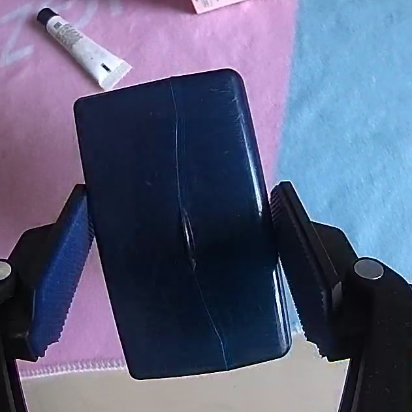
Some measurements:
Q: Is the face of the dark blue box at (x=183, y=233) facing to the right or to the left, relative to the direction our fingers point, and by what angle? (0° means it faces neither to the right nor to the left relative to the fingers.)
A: 5° left
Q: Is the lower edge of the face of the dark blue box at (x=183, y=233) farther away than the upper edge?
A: yes
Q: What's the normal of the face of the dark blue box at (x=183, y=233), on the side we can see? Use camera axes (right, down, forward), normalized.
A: x=-0.01, y=0.11, z=-0.99
